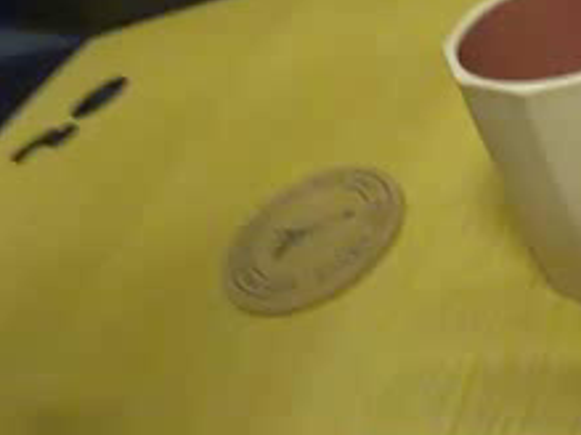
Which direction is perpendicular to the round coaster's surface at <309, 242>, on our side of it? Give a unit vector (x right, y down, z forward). [-0.50, -0.69, -0.53]
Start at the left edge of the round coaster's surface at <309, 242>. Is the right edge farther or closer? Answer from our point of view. Closer.
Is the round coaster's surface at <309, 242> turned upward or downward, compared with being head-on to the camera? Up.
